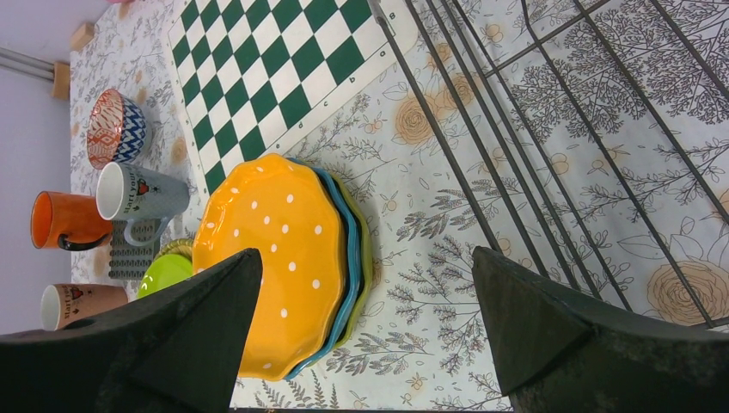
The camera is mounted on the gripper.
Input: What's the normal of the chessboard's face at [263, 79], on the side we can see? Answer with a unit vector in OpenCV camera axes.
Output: (-0.55, -0.09, -0.83)
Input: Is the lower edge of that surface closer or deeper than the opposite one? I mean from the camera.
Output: closer
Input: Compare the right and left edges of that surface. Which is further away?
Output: left
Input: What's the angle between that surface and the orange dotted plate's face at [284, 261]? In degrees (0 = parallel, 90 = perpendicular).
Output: 2 degrees
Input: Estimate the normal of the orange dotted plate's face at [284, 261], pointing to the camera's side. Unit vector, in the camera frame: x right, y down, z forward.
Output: (-0.56, -0.13, -0.82)
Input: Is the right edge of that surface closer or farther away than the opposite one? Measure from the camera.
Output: closer
